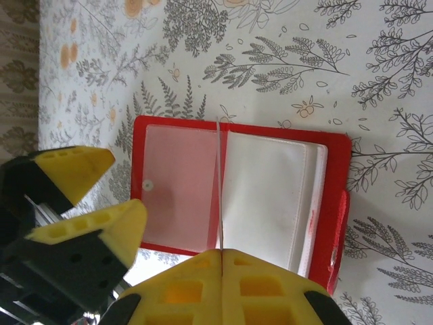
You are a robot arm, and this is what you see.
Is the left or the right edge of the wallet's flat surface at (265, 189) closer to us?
right
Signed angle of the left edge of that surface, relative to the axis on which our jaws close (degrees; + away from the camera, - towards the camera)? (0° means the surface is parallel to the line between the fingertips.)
40
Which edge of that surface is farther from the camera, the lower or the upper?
lower
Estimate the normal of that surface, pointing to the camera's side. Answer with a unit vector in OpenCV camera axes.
(-0.64, 0.08, -0.76)
